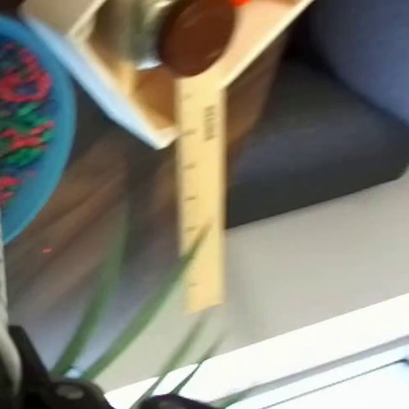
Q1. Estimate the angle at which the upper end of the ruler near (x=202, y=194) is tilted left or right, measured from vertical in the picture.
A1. left by 1°

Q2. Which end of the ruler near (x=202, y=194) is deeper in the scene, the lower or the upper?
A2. the lower end

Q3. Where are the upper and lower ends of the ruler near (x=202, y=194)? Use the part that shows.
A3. (x=200, y=71) and (x=204, y=312)

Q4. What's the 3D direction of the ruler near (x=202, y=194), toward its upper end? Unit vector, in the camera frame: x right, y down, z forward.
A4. x=-0.04, y=-0.88, z=-0.48

